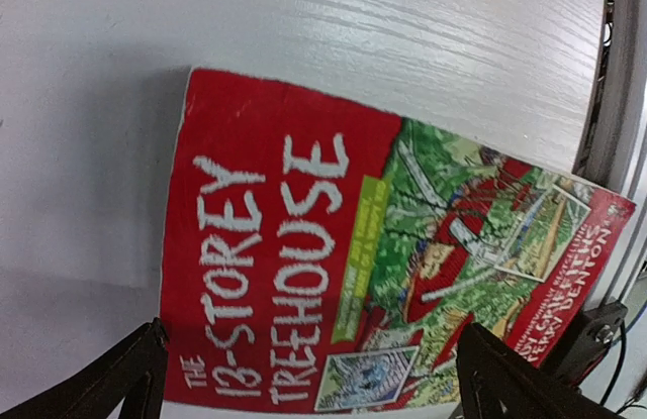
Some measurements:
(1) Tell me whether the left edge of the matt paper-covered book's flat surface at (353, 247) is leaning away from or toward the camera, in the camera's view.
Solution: toward the camera
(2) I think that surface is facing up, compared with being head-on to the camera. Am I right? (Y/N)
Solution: N
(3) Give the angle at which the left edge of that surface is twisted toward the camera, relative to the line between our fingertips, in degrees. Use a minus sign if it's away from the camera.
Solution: 10
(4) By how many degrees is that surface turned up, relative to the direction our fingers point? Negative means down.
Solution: 4
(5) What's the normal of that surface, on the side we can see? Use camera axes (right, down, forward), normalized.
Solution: [0.20, 0.45, -0.87]
